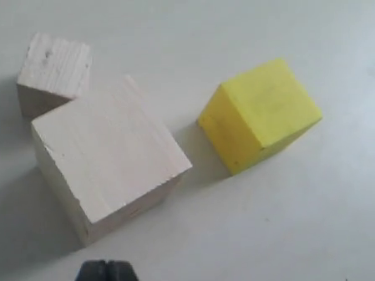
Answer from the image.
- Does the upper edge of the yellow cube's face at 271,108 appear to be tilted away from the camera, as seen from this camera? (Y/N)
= Y
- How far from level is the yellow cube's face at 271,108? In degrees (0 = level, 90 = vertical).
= 4°
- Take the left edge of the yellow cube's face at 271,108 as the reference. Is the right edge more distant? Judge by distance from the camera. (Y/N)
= Y
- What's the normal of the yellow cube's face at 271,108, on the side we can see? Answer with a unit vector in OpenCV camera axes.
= (0.22, -0.41, -0.88)
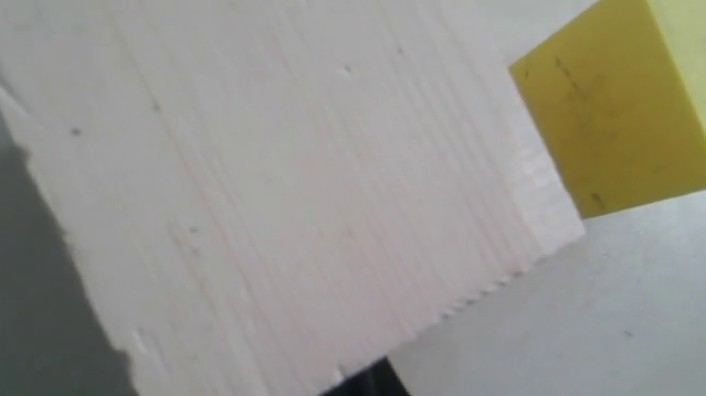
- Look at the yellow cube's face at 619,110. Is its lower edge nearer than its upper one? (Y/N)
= N
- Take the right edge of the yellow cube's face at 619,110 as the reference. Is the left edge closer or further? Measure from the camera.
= further
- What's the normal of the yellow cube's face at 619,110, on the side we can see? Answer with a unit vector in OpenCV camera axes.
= (-0.86, 0.32, -0.39)
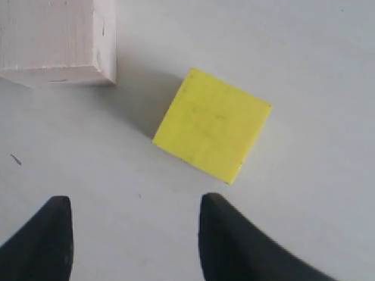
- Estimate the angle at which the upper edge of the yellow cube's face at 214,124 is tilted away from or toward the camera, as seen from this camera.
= away by 4°
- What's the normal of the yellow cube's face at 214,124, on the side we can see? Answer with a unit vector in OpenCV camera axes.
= (-0.03, -0.03, -1.00)
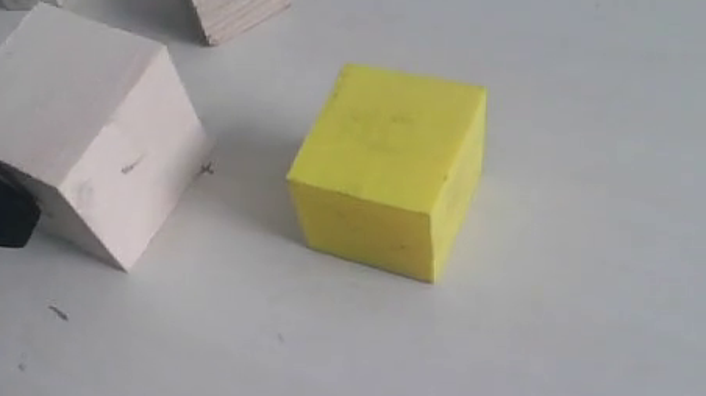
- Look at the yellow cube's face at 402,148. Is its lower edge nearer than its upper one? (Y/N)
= Y
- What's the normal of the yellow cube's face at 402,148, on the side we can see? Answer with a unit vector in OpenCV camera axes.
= (-0.13, -0.52, -0.84)
